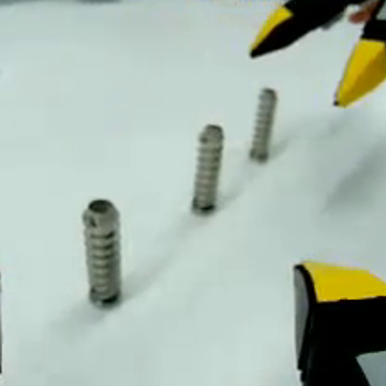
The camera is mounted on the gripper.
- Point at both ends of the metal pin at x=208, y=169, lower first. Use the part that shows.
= x=203, y=212 and x=212, y=125
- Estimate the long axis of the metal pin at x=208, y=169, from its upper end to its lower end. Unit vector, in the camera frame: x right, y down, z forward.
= (-0.07, 0.81, 0.58)
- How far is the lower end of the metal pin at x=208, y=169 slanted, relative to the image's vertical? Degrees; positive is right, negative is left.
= -6
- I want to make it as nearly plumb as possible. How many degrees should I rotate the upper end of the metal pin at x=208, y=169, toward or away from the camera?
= 0 degrees
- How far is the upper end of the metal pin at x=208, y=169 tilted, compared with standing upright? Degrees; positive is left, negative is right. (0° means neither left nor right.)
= 1
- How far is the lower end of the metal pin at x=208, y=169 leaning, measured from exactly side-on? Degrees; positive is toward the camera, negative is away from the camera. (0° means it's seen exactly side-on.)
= -32
